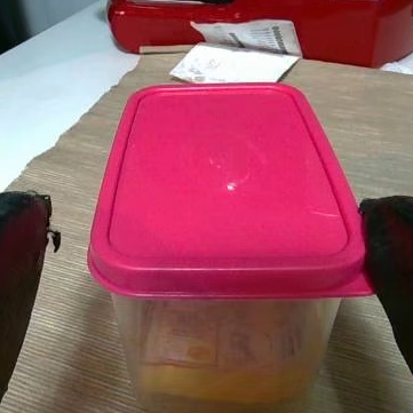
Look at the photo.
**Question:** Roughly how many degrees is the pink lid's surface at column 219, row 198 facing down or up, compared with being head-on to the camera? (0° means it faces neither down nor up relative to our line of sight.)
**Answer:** 51 degrees up

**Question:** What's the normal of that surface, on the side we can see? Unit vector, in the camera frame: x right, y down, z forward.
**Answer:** [-0.01, -0.76, -0.65]

